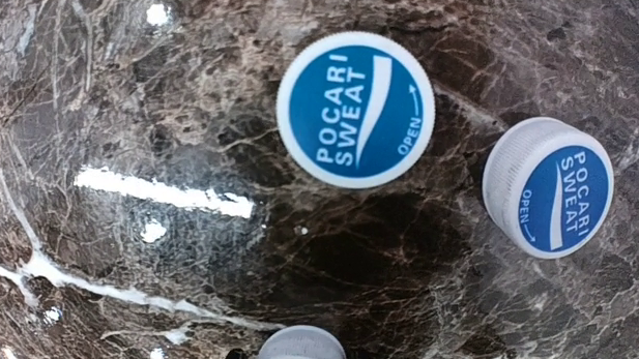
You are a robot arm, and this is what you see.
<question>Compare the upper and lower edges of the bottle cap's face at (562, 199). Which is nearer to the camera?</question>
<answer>Upper</answer>
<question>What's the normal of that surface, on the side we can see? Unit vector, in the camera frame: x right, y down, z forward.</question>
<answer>x=-0.02, y=0.27, z=-0.96</answer>
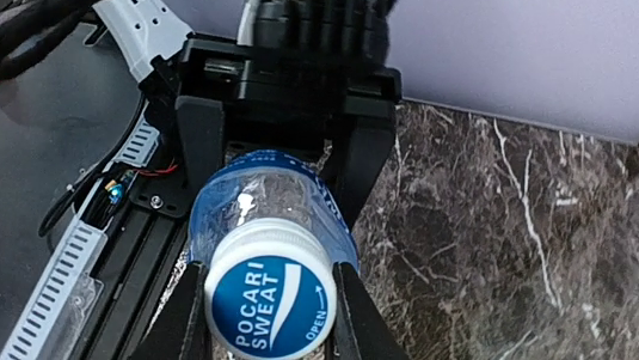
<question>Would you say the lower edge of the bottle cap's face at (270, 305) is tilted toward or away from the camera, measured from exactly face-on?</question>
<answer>Away</answer>
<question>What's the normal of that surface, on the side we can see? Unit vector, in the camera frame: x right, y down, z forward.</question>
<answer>x=0.09, y=0.18, z=-0.98</answer>
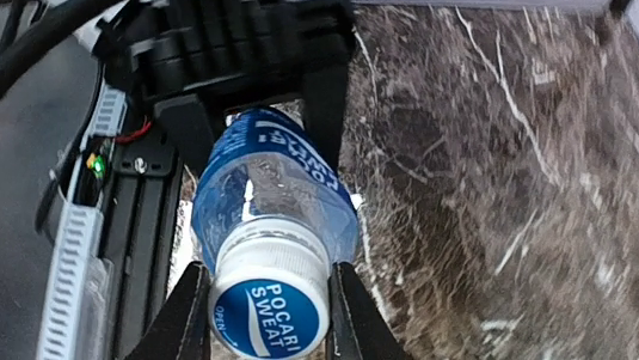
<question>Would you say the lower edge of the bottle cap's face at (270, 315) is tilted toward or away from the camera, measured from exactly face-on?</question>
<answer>Away</answer>
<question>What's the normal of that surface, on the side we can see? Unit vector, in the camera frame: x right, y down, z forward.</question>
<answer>x=0.02, y=0.39, z=-0.92</answer>
